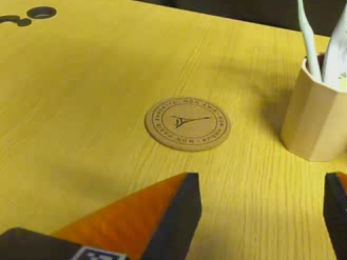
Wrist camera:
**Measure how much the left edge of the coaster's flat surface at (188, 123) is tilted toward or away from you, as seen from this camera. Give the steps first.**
Normal (right, down, forward): (0.03, -0.68, -0.74)
Result: 5° toward

